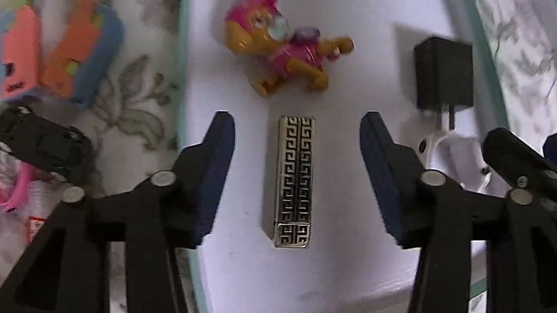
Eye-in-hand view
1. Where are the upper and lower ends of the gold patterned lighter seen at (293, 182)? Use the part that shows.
(294, 116) and (292, 247)
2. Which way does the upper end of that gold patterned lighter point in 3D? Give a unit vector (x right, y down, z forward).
[0.03, -1.00, 0.05]
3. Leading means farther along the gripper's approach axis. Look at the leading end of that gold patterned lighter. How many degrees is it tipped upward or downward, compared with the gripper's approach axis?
up by 50°
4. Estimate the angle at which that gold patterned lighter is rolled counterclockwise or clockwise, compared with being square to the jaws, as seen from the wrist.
CW by 1°
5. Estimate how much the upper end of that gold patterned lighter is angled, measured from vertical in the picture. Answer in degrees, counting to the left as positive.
-1
